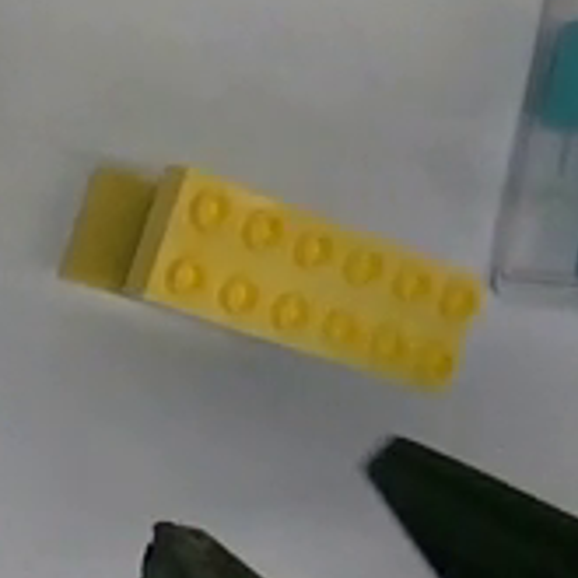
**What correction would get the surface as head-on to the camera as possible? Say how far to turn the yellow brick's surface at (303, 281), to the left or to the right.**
turn it 38 deg left

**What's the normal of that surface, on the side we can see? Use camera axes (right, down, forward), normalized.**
[0.60, 0.15, -0.78]

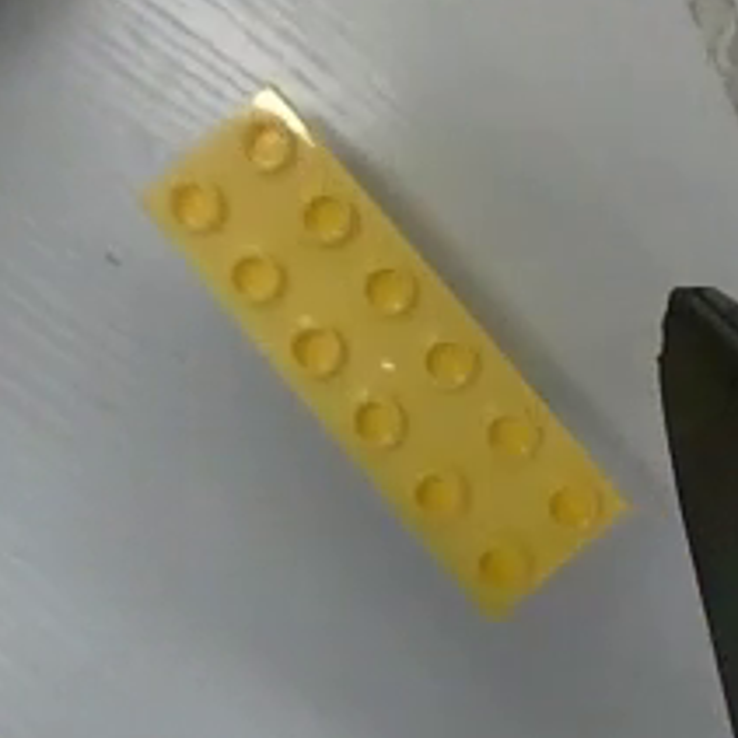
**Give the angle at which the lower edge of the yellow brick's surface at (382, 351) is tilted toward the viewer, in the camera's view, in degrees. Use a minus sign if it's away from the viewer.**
-8

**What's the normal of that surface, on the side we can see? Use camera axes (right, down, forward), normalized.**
[-0.03, 0.15, -0.99]

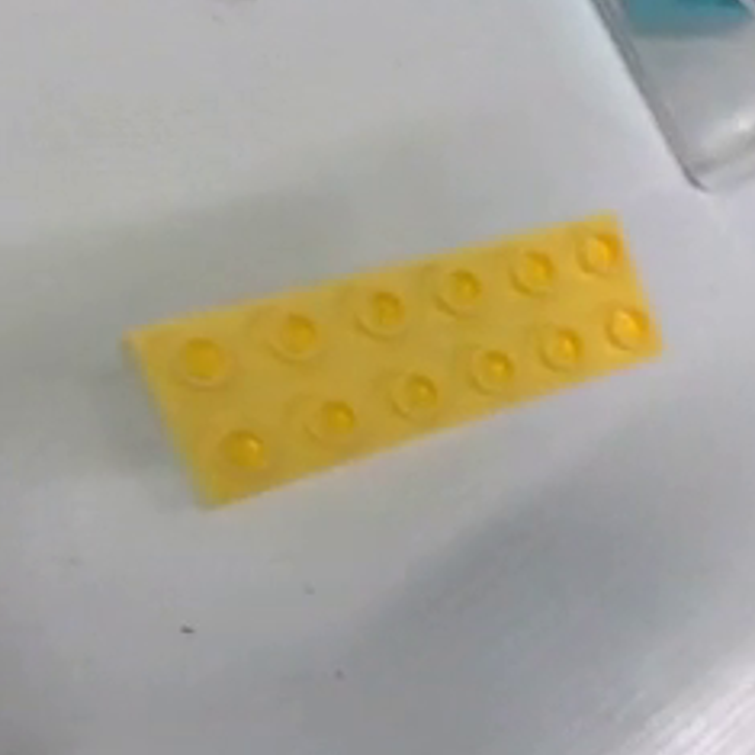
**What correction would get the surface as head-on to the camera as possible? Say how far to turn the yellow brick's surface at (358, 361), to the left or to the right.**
turn it 18 deg left

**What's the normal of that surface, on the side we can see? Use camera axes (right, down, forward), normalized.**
[0.32, -0.14, -0.94]

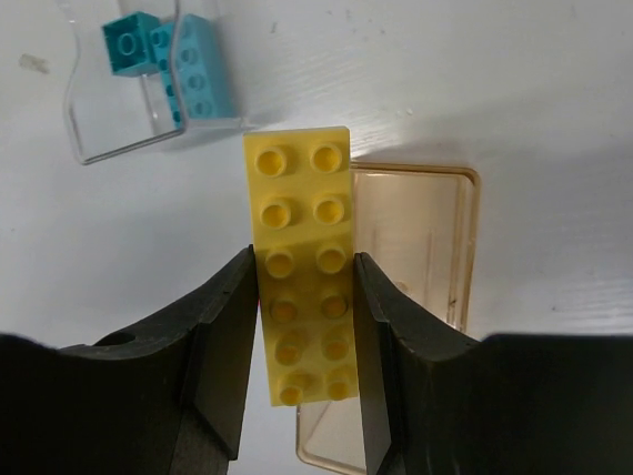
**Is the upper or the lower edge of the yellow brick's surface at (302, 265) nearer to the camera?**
upper

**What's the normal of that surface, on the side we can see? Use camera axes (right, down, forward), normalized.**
[0.04, 0.28, -0.96]

